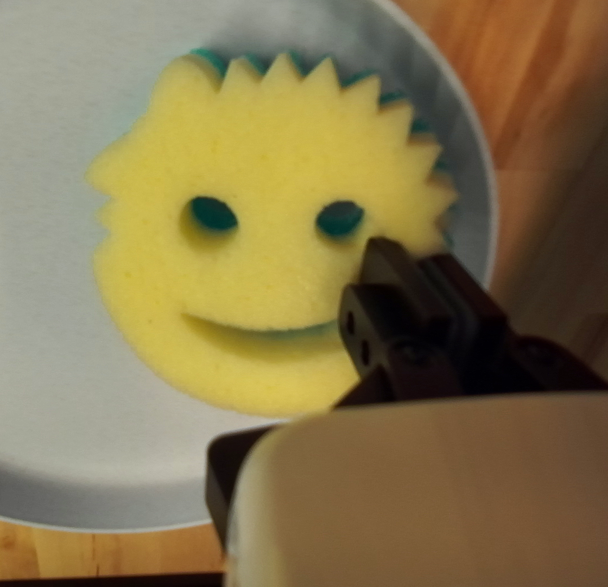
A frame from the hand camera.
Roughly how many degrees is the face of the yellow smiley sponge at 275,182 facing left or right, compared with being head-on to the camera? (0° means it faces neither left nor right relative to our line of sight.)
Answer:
0 degrees
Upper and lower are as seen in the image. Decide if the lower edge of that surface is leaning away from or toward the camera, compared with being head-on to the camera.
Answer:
away from the camera
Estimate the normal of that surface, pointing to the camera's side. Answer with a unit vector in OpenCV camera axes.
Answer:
[0.03, 0.40, -0.92]
